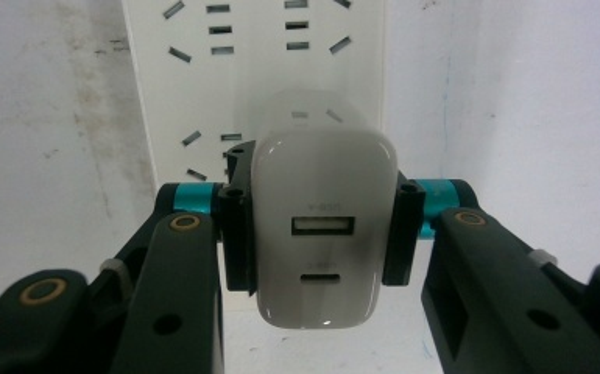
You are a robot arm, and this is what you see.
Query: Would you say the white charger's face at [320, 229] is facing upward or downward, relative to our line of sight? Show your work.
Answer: Normal (right, down, forward): x=0.06, y=0.39, z=-0.92
Result: downward
